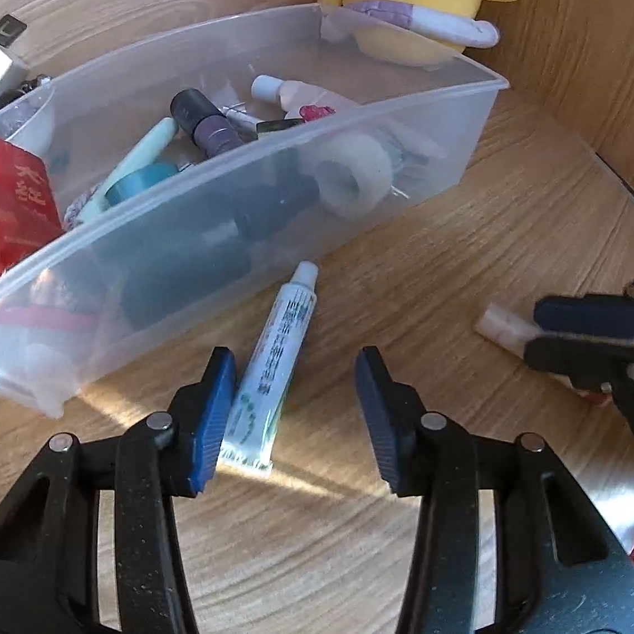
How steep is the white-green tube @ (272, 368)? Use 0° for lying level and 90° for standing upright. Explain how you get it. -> Ends: lower (235, 473); upper (308, 261)
Axis, upper to lower (right, down, forward): [-0.26, 0.88, -0.41]
Up: [0.04, -0.44, -0.90]
Result: 2 degrees.
